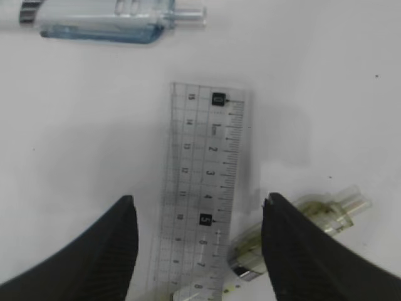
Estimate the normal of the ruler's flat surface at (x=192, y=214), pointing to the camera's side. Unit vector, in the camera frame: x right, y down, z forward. [-0.08, 0.16, -0.98]
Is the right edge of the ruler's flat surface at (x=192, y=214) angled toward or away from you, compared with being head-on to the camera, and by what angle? toward by 6°
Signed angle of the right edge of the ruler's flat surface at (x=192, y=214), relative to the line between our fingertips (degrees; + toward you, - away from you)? 6
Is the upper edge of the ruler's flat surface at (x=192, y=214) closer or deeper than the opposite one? closer
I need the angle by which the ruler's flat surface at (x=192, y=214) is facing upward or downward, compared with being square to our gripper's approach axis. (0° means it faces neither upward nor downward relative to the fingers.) up by 18°
